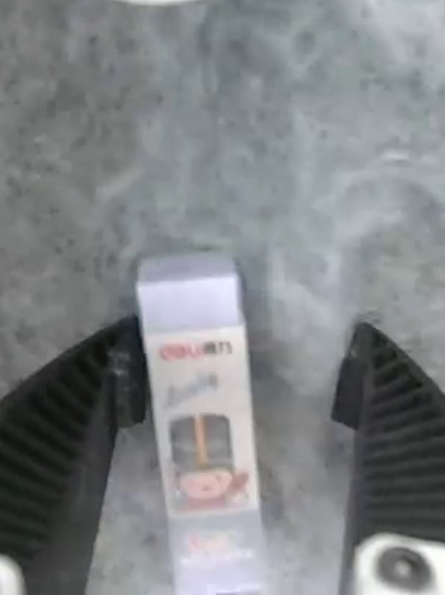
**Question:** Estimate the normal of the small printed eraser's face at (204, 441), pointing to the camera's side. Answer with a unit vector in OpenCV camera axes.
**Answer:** [0.05, 0.40, -0.92]

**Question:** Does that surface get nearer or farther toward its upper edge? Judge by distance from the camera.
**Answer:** Nearer

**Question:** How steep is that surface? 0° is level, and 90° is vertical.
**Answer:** 5 degrees

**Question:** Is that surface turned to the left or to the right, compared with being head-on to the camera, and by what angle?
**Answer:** Right by 2 degrees

